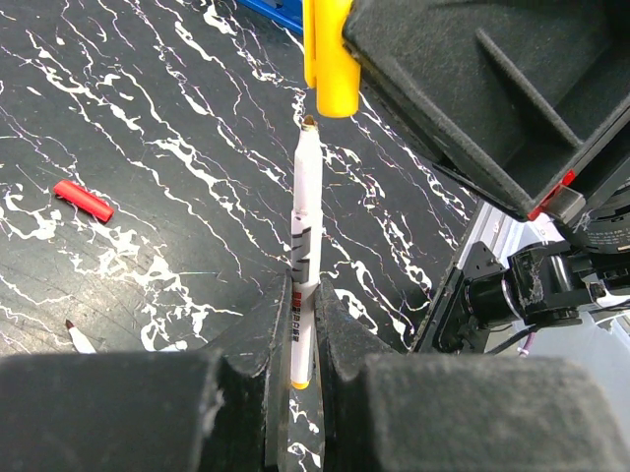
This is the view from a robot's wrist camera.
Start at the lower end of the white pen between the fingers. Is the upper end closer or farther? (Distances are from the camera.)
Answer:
Closer.
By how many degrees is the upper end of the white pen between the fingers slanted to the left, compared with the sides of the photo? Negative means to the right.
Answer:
-2
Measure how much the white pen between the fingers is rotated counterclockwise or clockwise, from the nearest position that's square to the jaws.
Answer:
CW by 2°.
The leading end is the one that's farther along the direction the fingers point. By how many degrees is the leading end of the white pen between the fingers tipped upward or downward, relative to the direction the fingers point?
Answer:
Up by 74°.
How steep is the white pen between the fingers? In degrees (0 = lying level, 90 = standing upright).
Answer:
48°.
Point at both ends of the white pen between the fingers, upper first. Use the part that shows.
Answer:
column 310, row 115 and column 300, row 388
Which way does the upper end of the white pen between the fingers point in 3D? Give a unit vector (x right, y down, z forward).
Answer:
[0.04, -0.83, -0.56]
